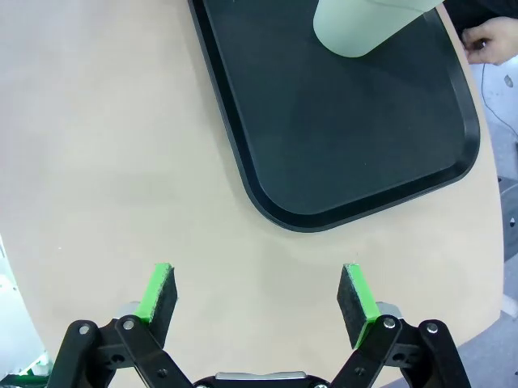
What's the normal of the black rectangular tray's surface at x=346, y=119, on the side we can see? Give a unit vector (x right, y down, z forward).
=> [0.03, 0.06, -1.00]
